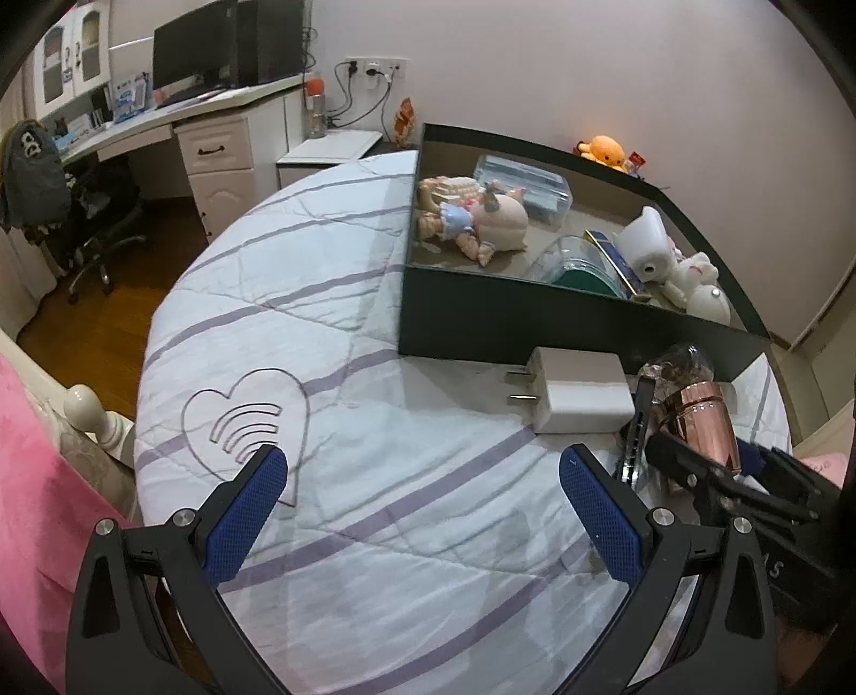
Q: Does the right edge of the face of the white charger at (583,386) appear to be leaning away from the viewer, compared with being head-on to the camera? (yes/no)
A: yes
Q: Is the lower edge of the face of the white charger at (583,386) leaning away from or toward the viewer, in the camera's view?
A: toward the viewer
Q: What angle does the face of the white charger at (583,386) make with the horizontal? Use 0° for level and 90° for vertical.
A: 2°
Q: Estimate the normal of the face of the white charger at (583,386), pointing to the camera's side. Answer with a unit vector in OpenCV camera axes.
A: (0.10, -0.59, -0.80)
